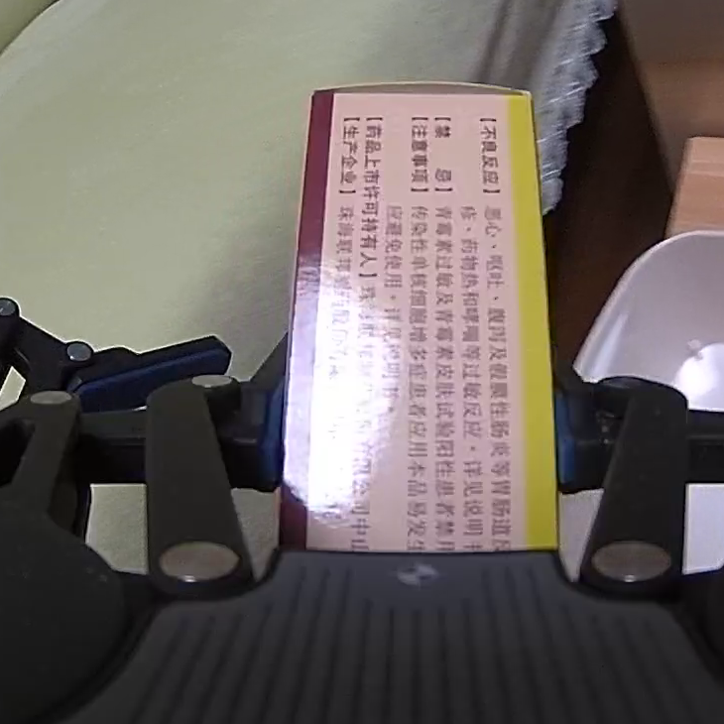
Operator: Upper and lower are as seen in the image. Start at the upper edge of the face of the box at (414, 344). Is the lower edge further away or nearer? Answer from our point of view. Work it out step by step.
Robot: Normal (right, down, forward): x=-0.06, y=-0.26, z=-0.96
Result: nearer
